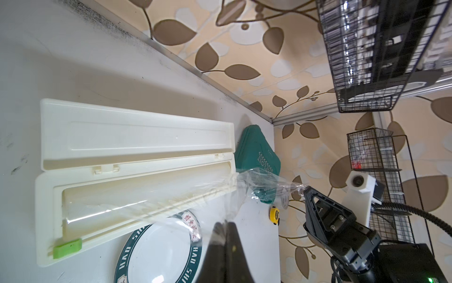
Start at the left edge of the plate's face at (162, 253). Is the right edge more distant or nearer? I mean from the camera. more distant
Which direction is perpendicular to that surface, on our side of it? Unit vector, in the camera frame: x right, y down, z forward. (0.75, -0.13, -0.64)
